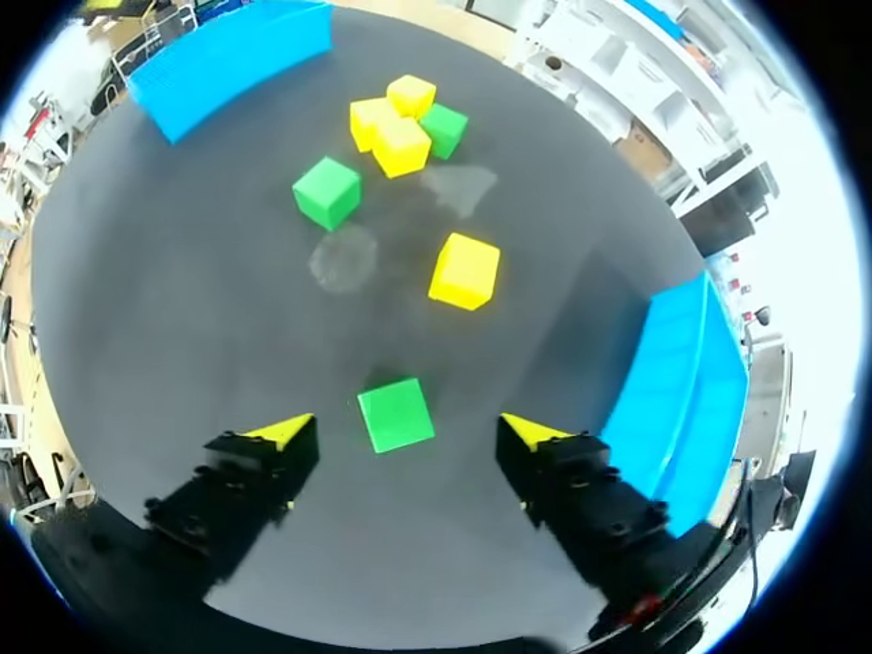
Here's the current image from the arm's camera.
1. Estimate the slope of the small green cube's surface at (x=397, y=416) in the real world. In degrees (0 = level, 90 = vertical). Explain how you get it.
Normal (right, down, forward): (0.20, -0.13, -0.97)
Up: (0.20, -0.17, -0.96)
Result: 2 degrees
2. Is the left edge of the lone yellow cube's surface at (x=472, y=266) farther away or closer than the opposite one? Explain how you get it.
Normal (right, down, forward): (0.20, -0.15, -0.97)
Result: Closer
